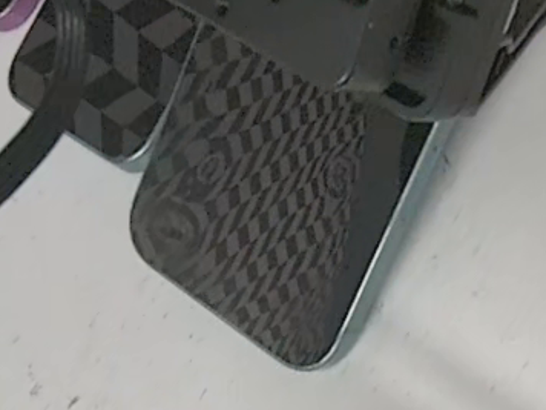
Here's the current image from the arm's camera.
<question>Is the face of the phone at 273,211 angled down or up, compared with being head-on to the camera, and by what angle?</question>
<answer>up by 16°</answer>
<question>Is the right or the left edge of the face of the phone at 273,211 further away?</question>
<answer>left</answer>
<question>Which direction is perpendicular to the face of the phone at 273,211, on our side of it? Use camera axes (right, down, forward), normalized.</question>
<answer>x=-0.44, y=-0.26, z=-0.86</answer>
